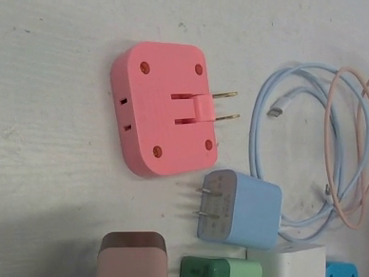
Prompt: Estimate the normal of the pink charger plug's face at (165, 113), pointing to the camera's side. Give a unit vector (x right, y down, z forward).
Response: (0.65, -0.14, -0.74)

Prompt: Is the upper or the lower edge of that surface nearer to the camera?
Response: Lower.

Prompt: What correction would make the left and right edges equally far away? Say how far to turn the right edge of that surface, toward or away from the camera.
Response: Turn it 39 degrees toward the camera.

